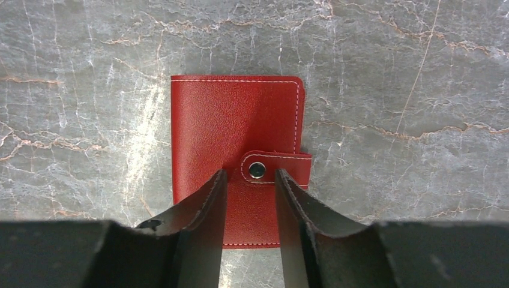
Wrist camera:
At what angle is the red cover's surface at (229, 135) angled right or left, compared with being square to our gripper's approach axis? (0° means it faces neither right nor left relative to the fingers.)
Right by 3°

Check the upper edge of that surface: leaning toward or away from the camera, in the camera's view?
Toward the camera

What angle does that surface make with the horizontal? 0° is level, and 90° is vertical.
0°

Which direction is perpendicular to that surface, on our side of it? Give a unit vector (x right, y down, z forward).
x=0.04, y=0.19, z=-0.98

